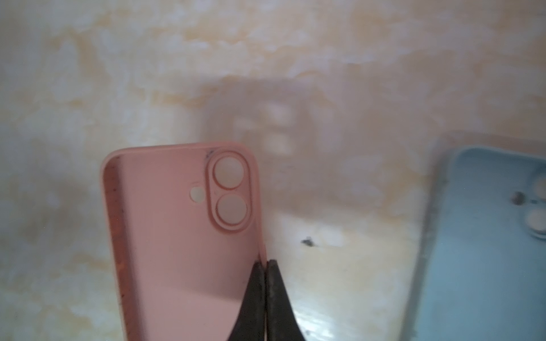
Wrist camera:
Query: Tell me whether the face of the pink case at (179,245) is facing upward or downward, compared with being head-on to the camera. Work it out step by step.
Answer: Normal (right, down, forward): (-0.03, 0.12, -0.99)
Result: Down
